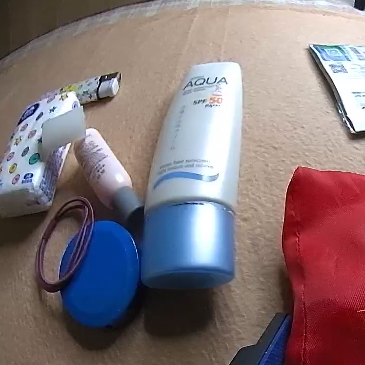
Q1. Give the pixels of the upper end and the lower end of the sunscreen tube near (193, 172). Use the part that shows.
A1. (217, 59) and (188, 288)

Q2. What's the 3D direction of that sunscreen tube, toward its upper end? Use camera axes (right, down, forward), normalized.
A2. [0.09, -0.82, 0.57]

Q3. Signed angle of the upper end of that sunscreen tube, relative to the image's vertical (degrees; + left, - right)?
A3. -7

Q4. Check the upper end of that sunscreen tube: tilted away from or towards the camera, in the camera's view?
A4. Away from the camera.

